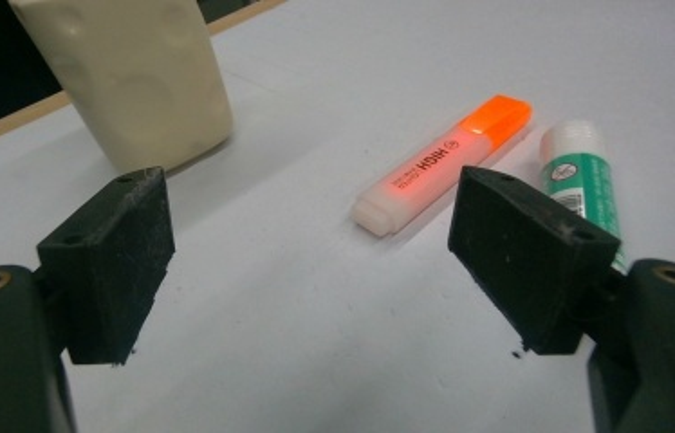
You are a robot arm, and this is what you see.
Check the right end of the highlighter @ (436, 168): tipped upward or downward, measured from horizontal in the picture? Up.
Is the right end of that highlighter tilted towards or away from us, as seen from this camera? Away.
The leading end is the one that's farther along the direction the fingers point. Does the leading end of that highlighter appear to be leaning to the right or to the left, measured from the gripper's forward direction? Right.
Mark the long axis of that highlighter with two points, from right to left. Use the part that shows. (524, 99) and (361, 227)
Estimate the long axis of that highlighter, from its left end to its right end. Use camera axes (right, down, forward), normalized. (0.72, -0.55, 0.42)
